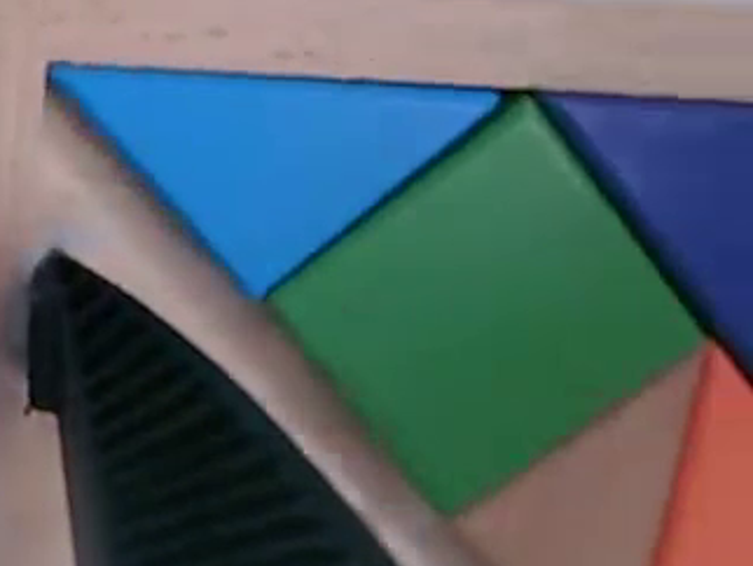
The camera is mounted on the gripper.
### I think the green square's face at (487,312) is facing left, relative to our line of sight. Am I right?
No.

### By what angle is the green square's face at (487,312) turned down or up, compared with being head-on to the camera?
Down by 24°.

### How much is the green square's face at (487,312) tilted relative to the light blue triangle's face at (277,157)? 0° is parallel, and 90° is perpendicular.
4°.

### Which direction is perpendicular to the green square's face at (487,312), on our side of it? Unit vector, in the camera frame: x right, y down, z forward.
x=0.31, y=0.36, z=-0.88

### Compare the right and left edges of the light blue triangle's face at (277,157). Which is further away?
Right.

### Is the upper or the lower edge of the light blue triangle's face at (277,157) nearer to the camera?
Upper.

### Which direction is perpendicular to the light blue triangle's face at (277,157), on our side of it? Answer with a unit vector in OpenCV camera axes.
x=0.28, y=0.31, z=-0.91

